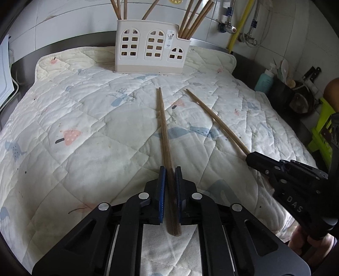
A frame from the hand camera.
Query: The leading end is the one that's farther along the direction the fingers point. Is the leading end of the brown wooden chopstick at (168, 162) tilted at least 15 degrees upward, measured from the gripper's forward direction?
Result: Yep.
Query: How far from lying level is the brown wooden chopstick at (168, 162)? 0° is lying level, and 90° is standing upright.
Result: 1 degree.
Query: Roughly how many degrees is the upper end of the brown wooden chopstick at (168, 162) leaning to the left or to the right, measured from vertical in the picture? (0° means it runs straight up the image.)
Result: Left by 7 degrees.
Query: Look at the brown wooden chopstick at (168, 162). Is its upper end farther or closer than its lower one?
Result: Farther.
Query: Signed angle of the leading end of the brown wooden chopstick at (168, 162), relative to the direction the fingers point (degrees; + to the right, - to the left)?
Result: -7
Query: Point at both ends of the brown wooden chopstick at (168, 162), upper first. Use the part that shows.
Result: (160, 87) and (177, 236)
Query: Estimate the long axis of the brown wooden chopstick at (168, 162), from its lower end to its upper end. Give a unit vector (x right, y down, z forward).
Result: x=-0.10, y=-0.74, z=0.66
